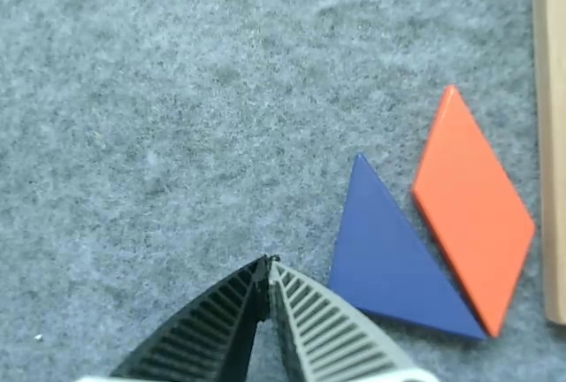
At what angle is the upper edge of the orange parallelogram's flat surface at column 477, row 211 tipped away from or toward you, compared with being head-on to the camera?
3 degrees away
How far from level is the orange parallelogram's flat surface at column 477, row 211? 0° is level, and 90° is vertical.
0 degrees
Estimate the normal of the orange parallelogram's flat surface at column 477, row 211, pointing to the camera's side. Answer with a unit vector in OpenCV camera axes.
(-0.15, -0.11, -0.98)
